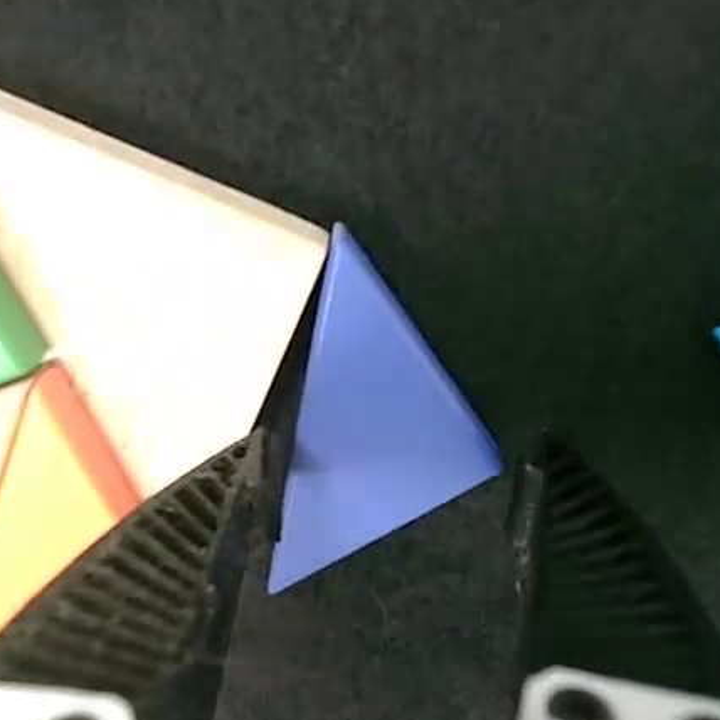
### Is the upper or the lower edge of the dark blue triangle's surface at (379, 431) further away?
Lower

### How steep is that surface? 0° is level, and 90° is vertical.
0°

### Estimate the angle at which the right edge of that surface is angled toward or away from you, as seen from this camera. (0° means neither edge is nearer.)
1° away

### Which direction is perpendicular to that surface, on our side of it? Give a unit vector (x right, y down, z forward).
[0.00, 0.42, -0.91]

